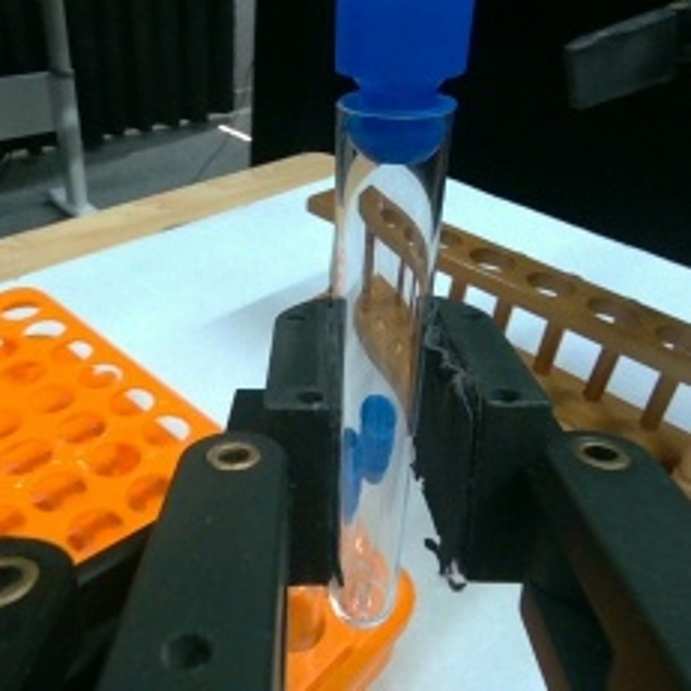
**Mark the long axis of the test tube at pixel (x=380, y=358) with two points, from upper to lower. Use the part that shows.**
(x=395, y=95) and (x=364, y=627)

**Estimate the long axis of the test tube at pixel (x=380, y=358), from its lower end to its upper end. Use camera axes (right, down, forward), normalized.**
[0.02, -0.85, -0.52]

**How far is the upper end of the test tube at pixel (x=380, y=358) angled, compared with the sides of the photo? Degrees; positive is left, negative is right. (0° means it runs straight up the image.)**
-3

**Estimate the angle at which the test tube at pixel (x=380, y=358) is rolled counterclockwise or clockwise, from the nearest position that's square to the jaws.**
0 deg

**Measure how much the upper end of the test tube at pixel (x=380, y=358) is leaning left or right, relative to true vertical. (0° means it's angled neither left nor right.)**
left by 6 deg

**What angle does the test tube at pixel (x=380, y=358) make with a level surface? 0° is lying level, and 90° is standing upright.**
84 deg

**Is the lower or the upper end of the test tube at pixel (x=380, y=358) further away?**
lower

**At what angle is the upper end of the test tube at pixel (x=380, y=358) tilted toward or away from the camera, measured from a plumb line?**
away by 3 deg

